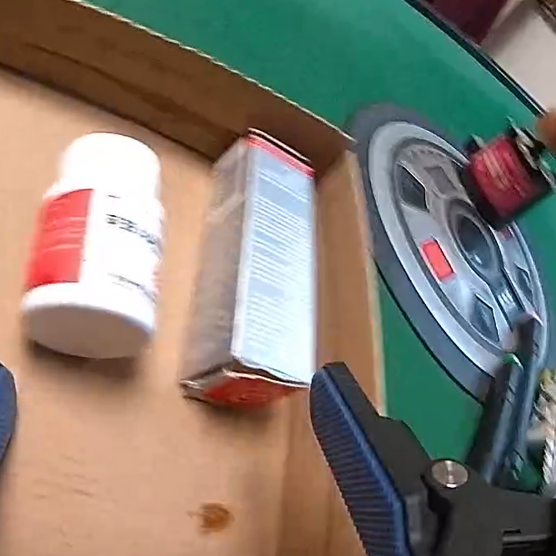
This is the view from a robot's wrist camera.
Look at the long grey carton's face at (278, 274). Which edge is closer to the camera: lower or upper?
lower
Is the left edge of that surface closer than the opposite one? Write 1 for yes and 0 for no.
1
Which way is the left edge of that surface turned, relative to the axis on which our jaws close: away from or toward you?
toward
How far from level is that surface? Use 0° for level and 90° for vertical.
1°
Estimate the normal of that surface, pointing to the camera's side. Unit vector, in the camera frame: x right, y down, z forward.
(0.58, -0.43, -0.69)
